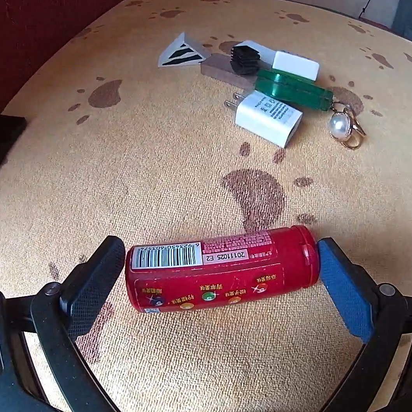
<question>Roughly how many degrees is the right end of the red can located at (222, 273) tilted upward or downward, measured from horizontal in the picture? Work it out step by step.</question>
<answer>Ends: right (317, 250); left (126, 283)
Result: 10° up.</answer>
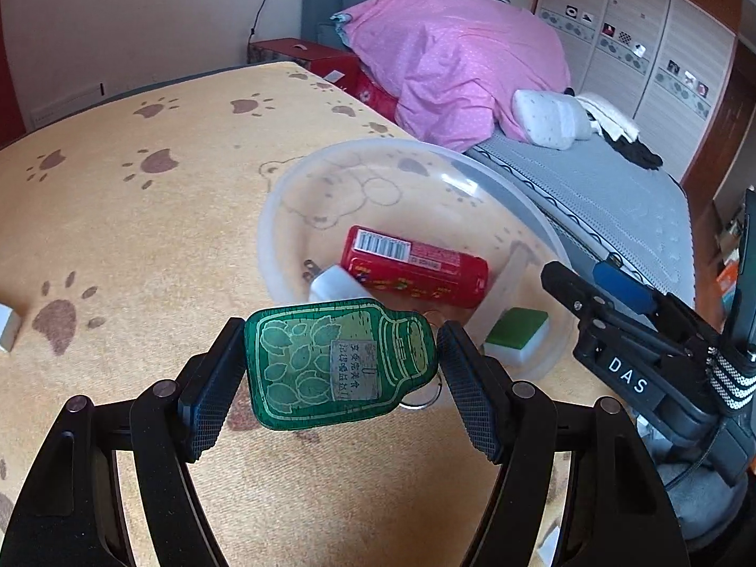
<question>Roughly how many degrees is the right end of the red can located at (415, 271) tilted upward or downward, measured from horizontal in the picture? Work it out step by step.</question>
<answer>Ends: right (488, 288); left (341, 253)
Result: 14° down.</answer>
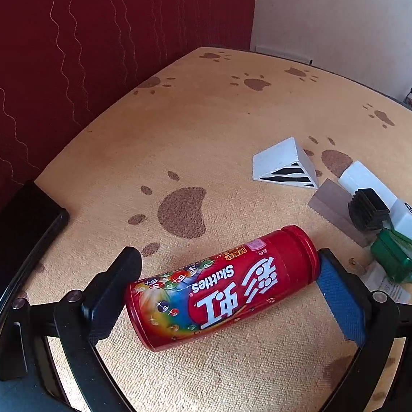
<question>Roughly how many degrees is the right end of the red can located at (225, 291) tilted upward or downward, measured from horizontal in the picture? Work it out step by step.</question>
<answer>Ends: right (313, 244); left (132, 325)
Result: 24° up.</answer>
